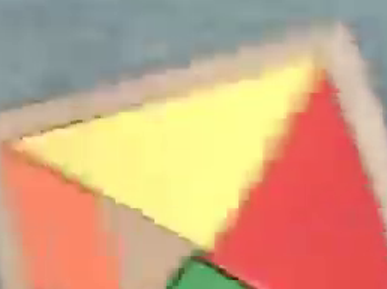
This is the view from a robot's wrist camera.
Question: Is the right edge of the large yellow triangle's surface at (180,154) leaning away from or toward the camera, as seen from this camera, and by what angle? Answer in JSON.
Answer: {"direction": "away", "degrees": 12}

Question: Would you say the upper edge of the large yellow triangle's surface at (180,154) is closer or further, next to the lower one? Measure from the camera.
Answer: Further

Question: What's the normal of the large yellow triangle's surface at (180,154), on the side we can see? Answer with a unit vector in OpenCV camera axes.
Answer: (0.22, -0.20, -0.96)

